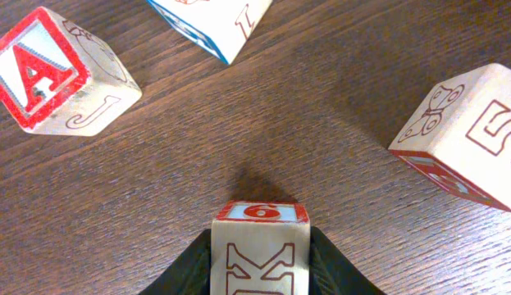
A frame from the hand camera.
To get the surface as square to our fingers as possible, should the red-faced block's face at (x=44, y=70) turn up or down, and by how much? turn it 26° down
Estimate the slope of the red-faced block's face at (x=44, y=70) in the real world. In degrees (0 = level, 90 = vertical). 5°
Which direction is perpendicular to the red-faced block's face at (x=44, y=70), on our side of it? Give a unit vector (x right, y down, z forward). [-0.05, 0.00, -1.00]
